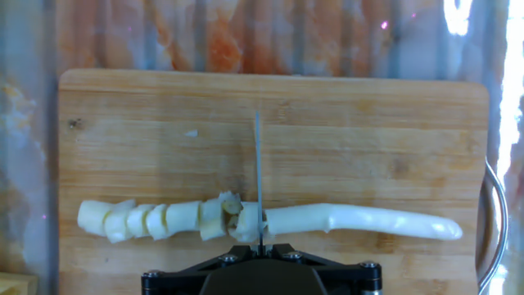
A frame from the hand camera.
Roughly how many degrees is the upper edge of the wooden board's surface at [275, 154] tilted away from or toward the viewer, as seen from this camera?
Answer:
Toward by 3°.
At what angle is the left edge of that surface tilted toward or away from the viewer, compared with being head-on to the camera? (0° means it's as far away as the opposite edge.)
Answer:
Toward by 4°.
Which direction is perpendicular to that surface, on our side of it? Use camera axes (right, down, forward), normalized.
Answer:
[0.03, 0.03, -1.00]
